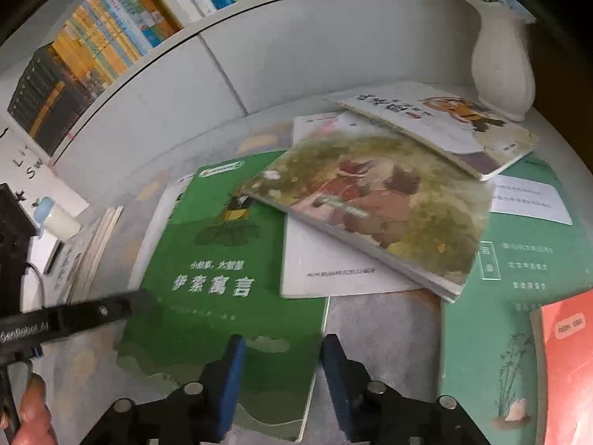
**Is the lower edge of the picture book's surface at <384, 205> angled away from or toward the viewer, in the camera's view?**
Toward

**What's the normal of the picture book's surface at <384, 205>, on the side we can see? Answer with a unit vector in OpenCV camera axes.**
x=-0.30, y=-0.66, z=-0.69

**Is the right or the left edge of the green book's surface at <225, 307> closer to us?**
Right

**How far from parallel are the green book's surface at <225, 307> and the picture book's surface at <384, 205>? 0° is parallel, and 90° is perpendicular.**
3°

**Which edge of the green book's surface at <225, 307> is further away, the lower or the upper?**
Upper

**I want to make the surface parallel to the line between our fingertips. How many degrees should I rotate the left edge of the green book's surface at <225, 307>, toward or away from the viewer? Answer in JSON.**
{"turn": "toward", "degrees": 20}

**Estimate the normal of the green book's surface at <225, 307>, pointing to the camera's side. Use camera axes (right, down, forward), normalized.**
x=-0.28, y=-0.62, z=-0.73

